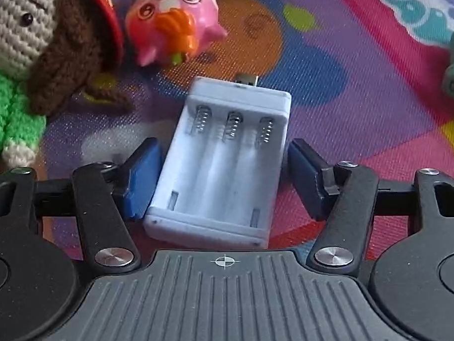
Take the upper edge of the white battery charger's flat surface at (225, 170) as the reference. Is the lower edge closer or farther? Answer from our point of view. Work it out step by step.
Normal (right, down, forward): (-0.02, -0.43, -0.90)
Result: Closer.
